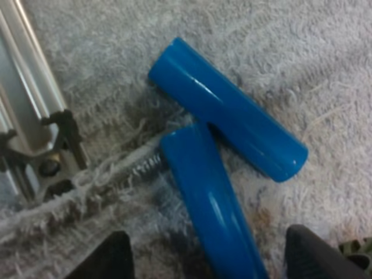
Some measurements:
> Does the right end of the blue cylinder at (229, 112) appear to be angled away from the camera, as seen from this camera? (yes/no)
yes
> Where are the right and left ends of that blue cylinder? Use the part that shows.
(297, 172) and (162, 53)
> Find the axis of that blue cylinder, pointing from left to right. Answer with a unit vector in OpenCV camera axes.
(0.76, 0.64, 0.11)
